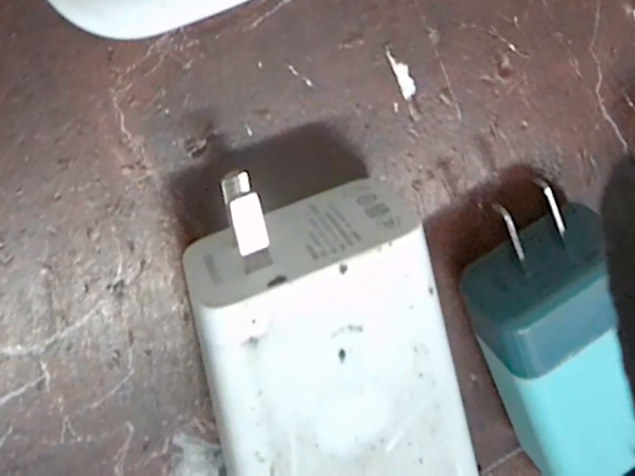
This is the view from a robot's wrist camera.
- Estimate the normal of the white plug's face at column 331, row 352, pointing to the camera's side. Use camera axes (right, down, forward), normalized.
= (0.31, 0.37, -0.87)
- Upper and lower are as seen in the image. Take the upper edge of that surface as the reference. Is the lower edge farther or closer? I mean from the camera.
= farther
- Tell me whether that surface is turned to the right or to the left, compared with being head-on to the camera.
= right
